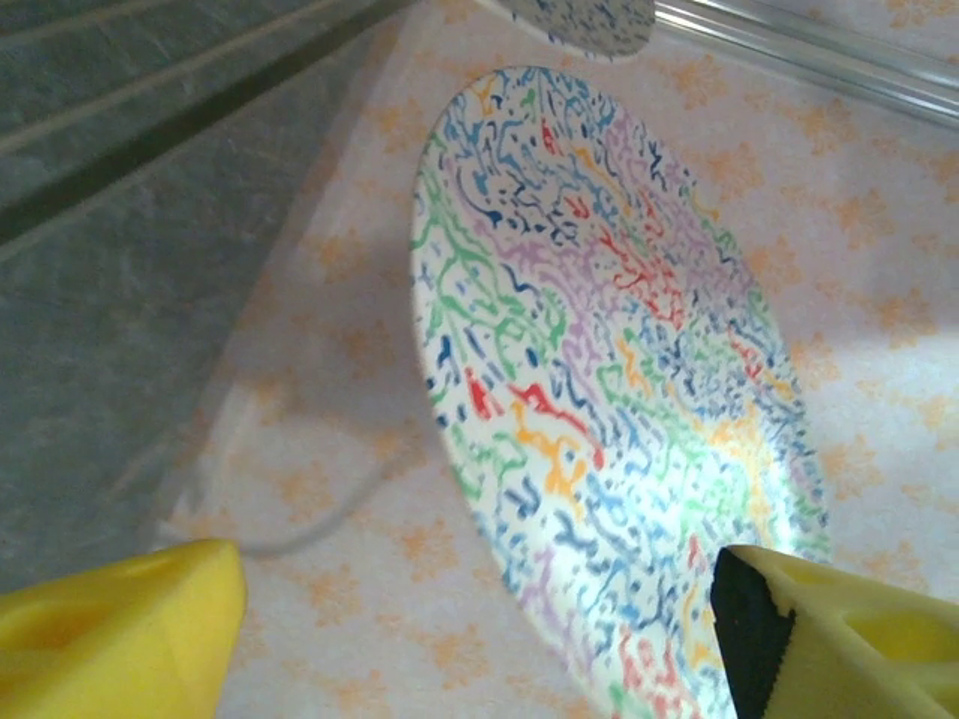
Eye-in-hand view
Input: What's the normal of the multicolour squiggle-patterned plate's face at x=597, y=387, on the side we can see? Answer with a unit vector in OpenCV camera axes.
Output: x=0.68, y=-0.31, z=-0.67
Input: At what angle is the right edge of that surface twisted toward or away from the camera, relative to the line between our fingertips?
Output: away by 44°
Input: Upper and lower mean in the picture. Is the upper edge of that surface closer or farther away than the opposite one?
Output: farther away
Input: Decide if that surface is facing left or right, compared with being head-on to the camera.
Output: right
